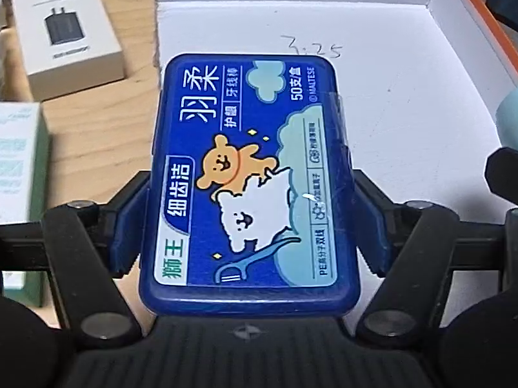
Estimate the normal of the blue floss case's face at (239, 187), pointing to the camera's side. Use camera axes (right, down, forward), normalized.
(0.03, -0.41, -0.91)
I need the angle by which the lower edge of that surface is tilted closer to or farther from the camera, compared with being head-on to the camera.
25° closer to the camera.
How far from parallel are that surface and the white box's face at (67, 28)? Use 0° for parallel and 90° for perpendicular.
9°.
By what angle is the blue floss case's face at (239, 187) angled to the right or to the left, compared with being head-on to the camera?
0°.
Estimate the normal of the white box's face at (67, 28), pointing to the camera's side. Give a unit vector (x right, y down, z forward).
(0.17, -0.45, -0.88)
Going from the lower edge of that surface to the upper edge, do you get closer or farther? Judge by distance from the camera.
Farther.
